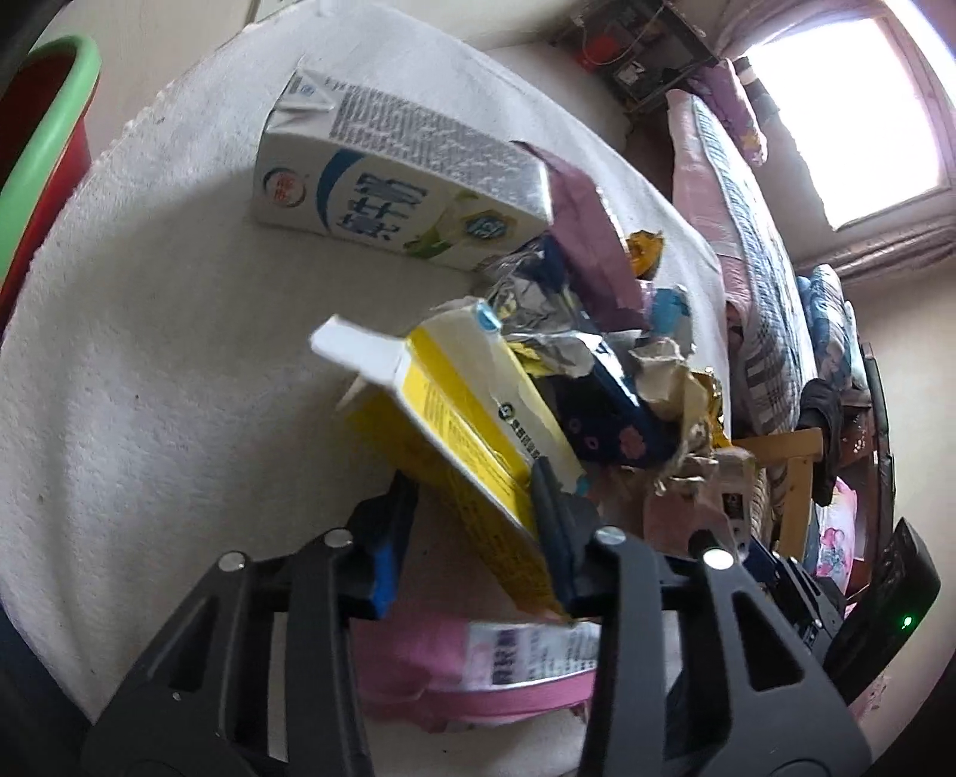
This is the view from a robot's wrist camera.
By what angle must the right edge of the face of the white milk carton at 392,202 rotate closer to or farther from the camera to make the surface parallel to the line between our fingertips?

turn it closer to the camera by 2°

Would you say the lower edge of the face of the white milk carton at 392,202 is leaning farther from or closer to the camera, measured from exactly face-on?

farther from the camera

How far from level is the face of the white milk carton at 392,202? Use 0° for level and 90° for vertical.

88°

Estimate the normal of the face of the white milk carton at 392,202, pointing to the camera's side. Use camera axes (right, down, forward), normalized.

(0.03, 0.98, -0.21)

